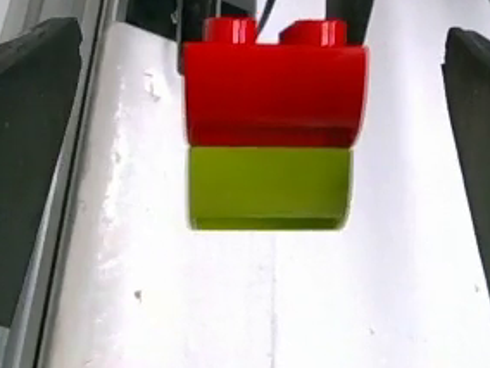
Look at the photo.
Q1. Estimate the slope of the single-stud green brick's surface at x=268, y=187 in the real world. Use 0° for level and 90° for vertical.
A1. 62 deg.

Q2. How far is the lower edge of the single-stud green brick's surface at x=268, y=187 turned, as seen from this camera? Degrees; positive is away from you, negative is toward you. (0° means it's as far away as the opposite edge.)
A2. 35

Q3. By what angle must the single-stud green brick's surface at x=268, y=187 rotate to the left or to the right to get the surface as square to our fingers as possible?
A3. Turn it 2 deg left.

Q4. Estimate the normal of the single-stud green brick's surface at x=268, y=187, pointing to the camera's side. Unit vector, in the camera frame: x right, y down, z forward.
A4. [-0.03, 0.57, -0.82]

